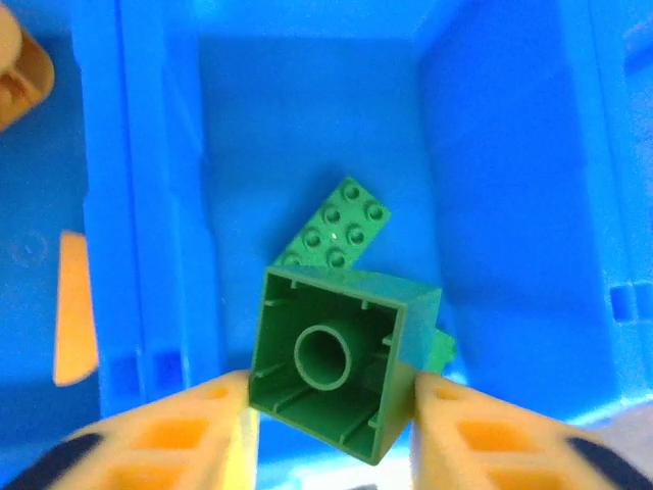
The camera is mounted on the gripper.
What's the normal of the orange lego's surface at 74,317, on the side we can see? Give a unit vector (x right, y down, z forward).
x=0.19, y=-0.07, z=-0.98
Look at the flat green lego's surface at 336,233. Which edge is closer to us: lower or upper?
the lower edge
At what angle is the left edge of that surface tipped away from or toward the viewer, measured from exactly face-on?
toward the viewer by 13 degrees
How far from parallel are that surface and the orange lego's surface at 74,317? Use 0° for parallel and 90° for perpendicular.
3 degrees
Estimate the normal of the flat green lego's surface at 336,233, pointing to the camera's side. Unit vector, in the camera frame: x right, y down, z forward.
x=0.19, y=-0.11, z=-0.97
